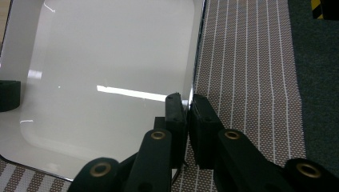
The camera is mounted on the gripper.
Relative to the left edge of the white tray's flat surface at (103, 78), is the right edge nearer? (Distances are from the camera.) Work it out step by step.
Normal (right, down, forward): x=-0.11, y=-0.17, z=-0.98
Result: yes
